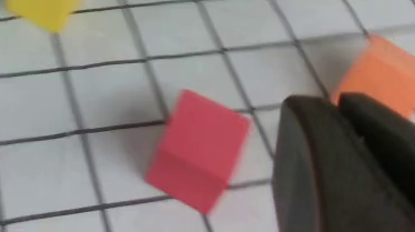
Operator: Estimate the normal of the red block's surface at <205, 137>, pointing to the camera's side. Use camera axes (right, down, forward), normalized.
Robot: (0.24, -0.52, -0.82)
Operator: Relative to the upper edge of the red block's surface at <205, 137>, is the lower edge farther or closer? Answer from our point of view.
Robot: Closer
